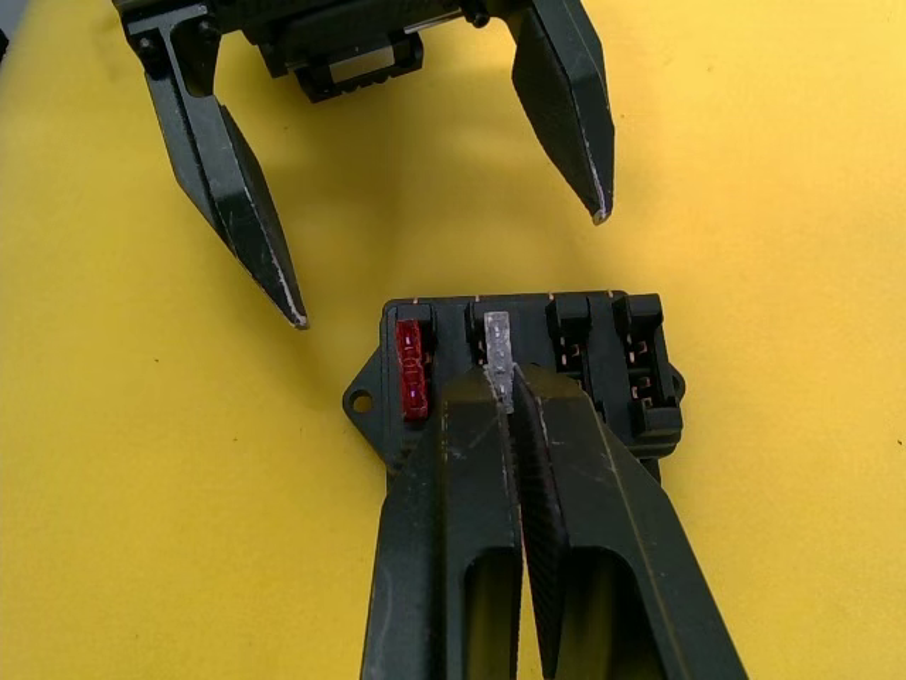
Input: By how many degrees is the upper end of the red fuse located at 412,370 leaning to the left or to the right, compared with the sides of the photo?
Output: to the left by 5 degrees
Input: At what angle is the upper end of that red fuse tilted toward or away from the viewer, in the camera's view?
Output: away from the viewer by 16 degrees
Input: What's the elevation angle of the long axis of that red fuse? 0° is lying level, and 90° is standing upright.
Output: 1 degree
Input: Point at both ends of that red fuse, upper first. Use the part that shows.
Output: 407,320 and 416,420
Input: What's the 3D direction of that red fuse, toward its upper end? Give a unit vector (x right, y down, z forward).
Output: [-0.11, -0.94, 0.32]
